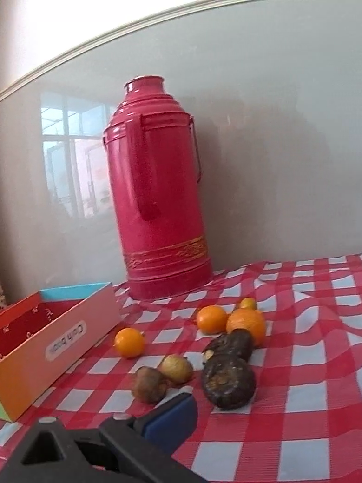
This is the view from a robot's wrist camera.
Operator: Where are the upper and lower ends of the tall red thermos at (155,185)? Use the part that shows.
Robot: (146,75) and (175,296)
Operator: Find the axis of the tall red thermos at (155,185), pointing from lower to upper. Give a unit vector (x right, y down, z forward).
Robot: x=-0.19, y=-0.97, z=-0.15
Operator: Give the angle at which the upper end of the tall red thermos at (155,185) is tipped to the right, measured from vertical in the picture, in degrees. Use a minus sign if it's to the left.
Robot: -8
